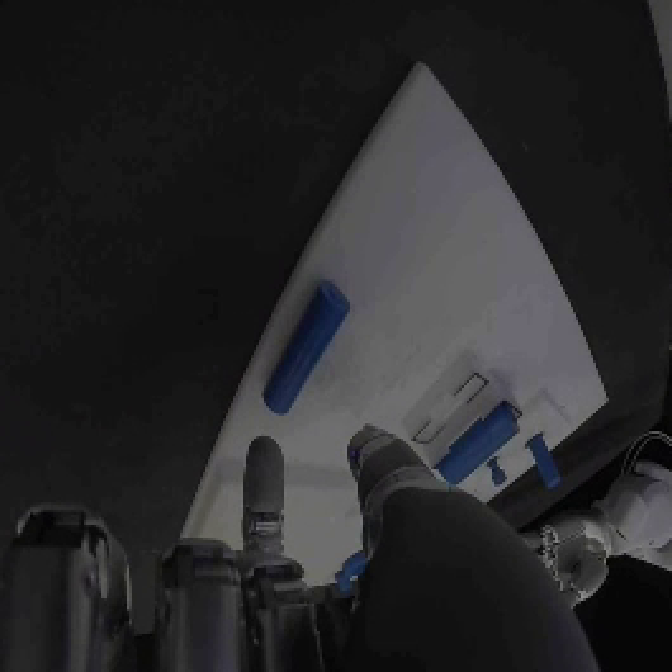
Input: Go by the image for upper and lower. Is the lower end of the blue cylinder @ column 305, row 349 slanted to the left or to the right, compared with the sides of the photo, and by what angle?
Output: 28° left
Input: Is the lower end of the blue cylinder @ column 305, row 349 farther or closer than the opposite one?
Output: farther
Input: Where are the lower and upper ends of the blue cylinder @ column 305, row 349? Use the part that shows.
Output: column 273, row 409 and column 338, row 289
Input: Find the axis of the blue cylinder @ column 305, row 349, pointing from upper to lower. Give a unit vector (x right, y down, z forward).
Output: [-0.54, 0.74, 0.39]
